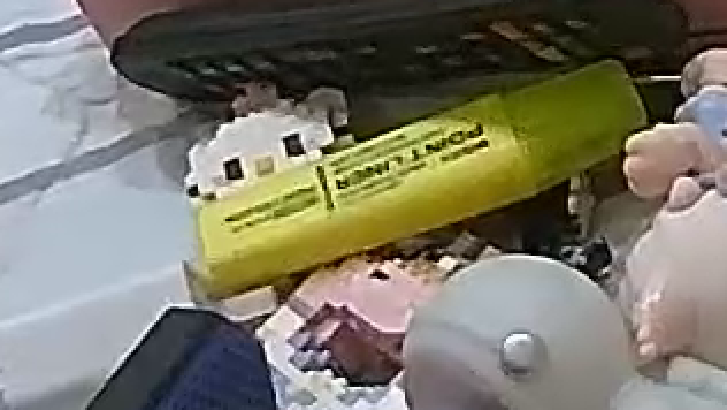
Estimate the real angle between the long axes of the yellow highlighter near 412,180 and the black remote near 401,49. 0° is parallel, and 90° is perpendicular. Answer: 31°
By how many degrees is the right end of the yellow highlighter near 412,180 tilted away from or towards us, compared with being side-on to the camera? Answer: Towards us by 3°
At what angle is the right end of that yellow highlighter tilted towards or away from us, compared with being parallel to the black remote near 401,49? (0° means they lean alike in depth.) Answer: Away from us by 26°
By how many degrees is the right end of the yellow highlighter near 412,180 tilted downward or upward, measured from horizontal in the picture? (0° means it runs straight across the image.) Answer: Upward by 20°
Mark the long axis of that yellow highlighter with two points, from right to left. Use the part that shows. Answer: 641,97 and 184,261
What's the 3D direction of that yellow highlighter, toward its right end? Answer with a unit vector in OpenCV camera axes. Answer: [0.94, -0.34, -0.09]
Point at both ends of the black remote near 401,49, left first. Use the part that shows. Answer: 113,72 and 691,24
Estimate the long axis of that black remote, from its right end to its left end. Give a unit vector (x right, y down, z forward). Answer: [-0.85, 0.04, 0.52]
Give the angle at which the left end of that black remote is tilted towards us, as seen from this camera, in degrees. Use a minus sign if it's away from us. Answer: -31
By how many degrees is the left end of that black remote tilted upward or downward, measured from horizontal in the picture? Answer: Downward by 5°
